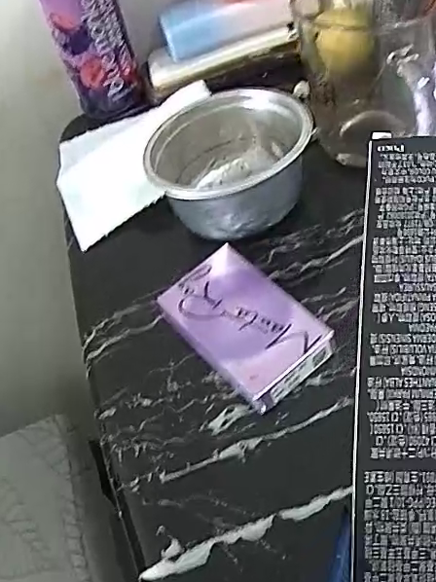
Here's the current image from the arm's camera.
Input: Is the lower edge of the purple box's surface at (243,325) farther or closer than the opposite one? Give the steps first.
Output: Normal (right, down, forward): x=-0.27, y=-0.59, z=-0.76
Result: closer
